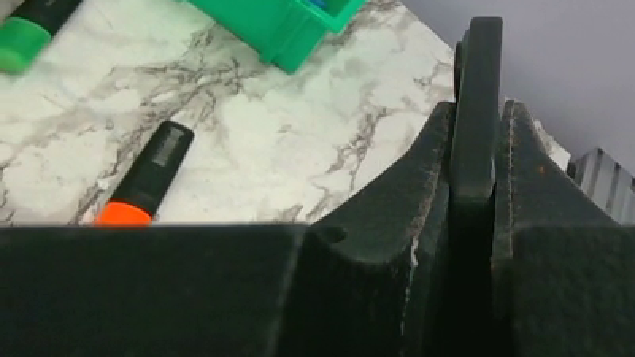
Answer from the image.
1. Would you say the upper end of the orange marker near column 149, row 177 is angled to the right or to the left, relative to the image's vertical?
right
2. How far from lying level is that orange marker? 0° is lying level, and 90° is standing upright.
3 degrees
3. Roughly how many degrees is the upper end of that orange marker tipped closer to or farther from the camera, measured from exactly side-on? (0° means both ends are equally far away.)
farther by 36 degrees
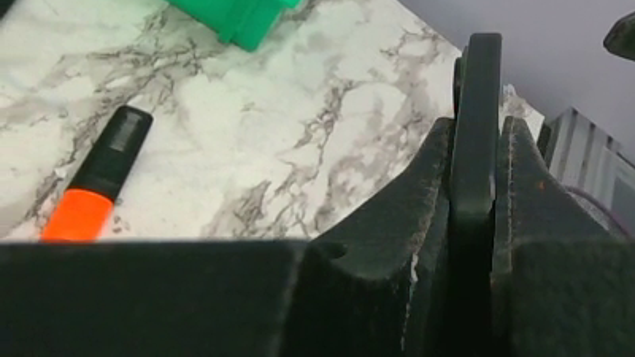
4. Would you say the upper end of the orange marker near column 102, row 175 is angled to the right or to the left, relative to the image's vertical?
right
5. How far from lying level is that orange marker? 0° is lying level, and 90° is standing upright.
2 degrees
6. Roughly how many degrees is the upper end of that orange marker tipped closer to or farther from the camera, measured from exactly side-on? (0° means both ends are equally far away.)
farther by 33 degrees
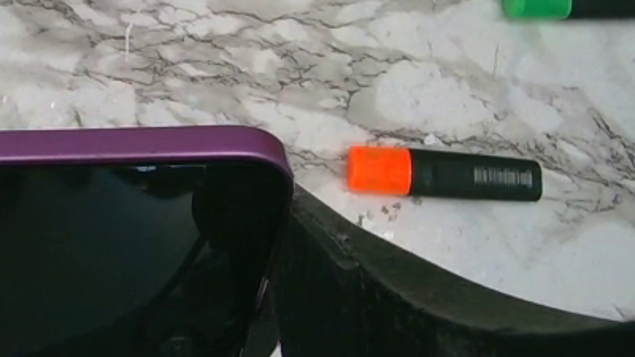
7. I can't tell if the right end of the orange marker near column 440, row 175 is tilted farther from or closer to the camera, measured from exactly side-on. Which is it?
farther
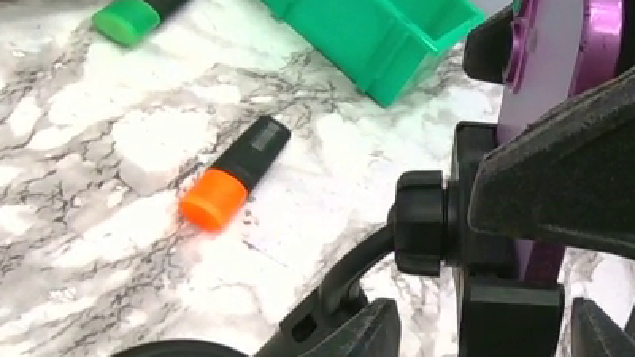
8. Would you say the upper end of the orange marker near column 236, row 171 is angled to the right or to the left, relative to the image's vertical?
right
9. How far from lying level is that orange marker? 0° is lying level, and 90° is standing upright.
2 degrees
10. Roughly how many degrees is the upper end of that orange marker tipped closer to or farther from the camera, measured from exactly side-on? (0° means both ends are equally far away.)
farther by 46 degrees
